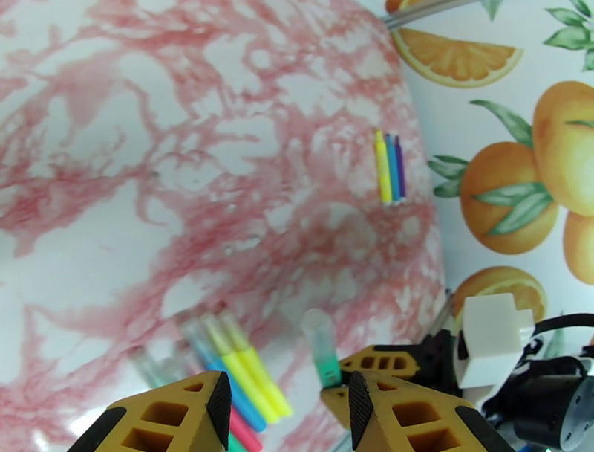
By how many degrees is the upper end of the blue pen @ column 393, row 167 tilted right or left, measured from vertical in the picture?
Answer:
6 degrees left
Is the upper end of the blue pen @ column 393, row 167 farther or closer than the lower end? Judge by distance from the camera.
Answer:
farther
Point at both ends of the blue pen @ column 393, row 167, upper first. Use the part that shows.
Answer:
column 389, row 133 and column 396, row 201
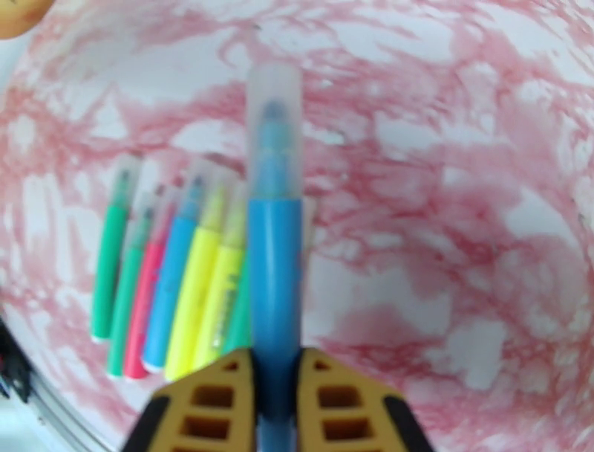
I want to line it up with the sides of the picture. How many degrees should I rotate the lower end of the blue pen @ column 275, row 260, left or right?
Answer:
0 degrees
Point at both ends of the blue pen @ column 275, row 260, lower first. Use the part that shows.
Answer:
column 277, row 451 and column 274, row 62
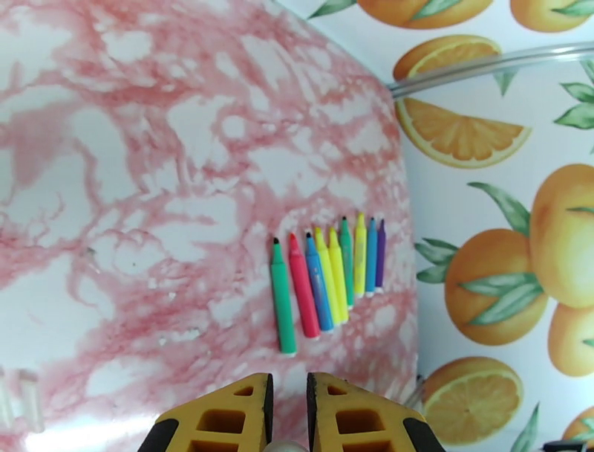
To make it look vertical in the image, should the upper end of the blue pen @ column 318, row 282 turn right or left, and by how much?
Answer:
turn it 12 degrees right
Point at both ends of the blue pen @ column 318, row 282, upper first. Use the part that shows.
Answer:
column 307, row 233 and column 328, row 331
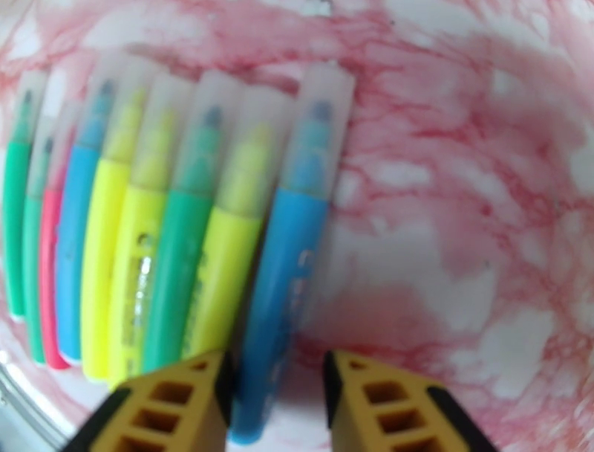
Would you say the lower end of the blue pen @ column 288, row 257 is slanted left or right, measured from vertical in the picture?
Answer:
left
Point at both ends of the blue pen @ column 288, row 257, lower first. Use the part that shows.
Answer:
column 238, row 443 and column 333, row 66
